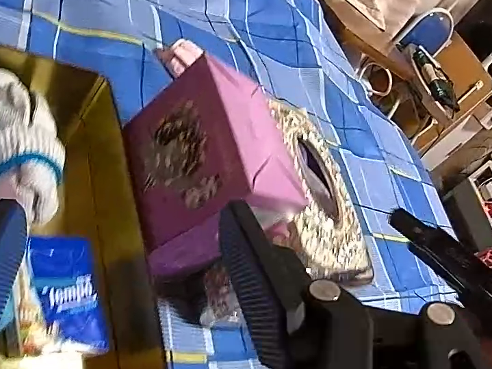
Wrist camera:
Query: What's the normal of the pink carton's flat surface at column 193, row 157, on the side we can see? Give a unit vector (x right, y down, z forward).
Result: [-0.60, -0.20, -0.77]
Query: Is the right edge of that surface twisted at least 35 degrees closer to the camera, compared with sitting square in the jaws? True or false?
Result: true
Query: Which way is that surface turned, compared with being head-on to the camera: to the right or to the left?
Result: to the left
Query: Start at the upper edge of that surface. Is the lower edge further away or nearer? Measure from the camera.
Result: nearer
